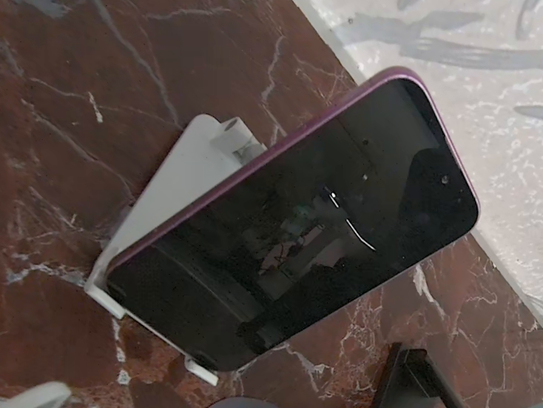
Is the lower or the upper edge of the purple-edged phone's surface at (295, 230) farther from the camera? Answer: lower
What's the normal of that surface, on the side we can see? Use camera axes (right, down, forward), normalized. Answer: (-0.02, 0.51, -0.86)
